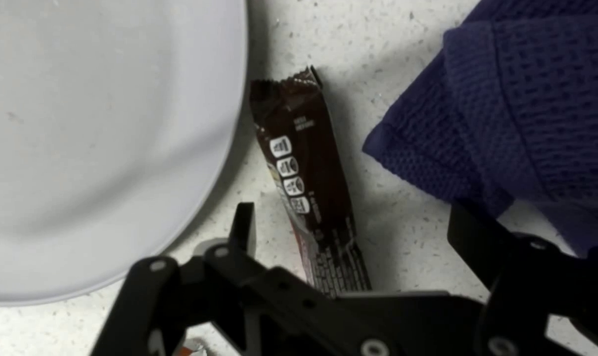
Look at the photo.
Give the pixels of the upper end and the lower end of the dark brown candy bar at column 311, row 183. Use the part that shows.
column 282, row 72 and column 340, row 296
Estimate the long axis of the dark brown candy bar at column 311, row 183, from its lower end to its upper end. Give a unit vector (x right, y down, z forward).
(-0.25, -0.93, -0.26)
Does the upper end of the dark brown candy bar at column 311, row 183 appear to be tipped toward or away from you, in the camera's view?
Toward
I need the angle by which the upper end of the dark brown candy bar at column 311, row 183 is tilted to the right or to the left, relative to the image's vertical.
Left by 14°
